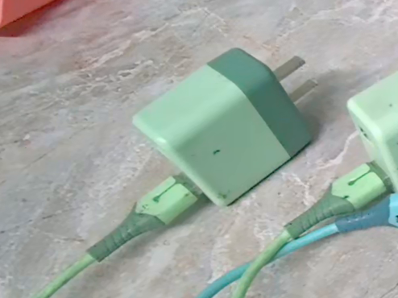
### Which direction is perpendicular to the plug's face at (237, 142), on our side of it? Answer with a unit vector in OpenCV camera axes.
x=0.41, y=0.42, z=-0.81

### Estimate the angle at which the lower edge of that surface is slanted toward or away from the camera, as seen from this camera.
27 degrees away

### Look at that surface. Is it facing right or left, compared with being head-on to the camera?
right

